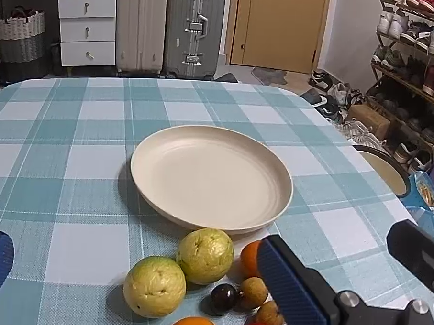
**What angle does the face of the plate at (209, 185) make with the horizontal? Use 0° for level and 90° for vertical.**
2°.

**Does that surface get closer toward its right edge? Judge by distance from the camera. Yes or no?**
No.

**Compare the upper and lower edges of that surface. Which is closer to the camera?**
Lower.

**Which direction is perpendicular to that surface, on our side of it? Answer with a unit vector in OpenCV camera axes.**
[0.21, -0.78, -0.59]

